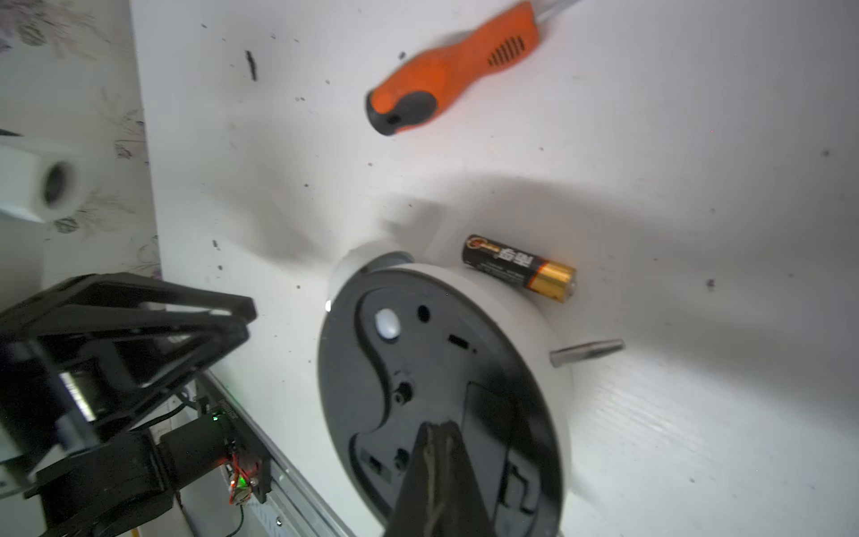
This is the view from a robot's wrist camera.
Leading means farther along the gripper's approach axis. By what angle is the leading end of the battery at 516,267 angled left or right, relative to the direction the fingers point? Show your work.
Ends: left 463,247; right 573,288
Axis, right to left (right, down, forward): x=-0.76, y=-0.33, z=0.56
Fingers: x=0.01, y=-0.45, z=0.89
Result: 50 degrees left
